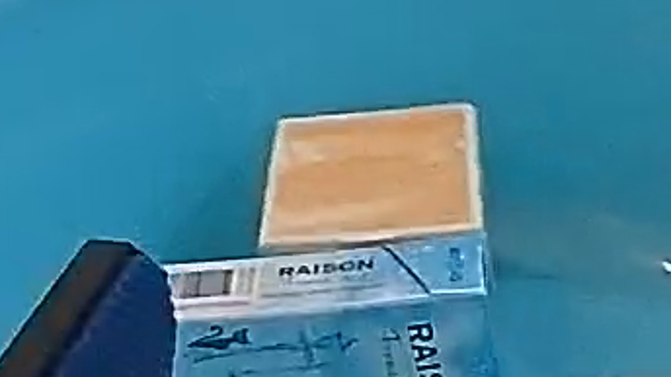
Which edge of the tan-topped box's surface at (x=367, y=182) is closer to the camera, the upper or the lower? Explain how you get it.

Normal (right, down, forward): (-0.15, -0.75, -0.64)
Result: the lower edge

